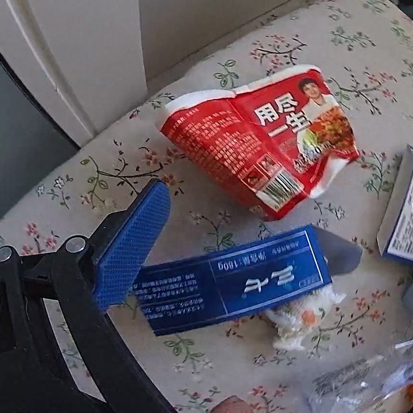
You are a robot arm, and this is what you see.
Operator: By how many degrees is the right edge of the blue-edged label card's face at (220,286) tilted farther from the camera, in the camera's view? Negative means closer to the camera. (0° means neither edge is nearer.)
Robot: 9
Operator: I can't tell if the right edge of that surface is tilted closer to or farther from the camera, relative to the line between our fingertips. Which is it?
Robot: farther
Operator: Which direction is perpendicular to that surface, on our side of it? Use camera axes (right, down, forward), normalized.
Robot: [0.12, -0.10, -0.99]
